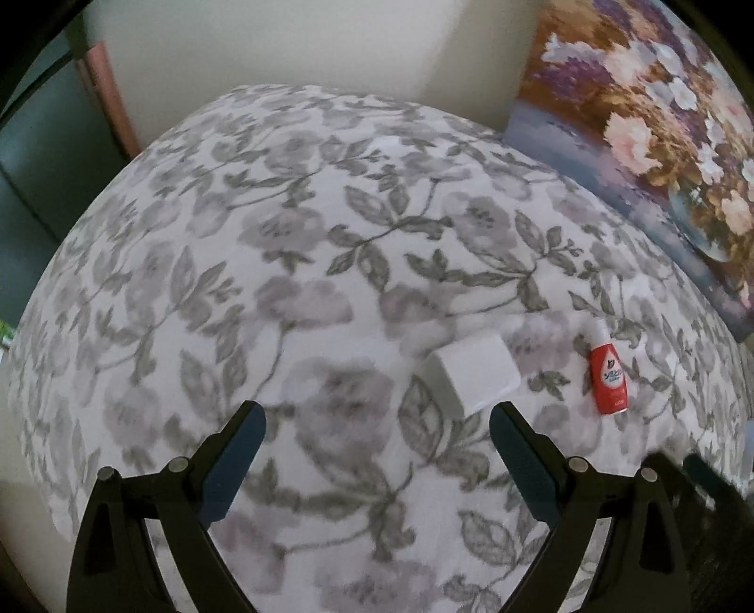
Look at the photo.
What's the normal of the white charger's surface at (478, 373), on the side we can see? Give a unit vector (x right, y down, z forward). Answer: x=0.06, y=-0.39, z=-0.92
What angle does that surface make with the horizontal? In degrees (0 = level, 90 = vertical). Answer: 3 degrees
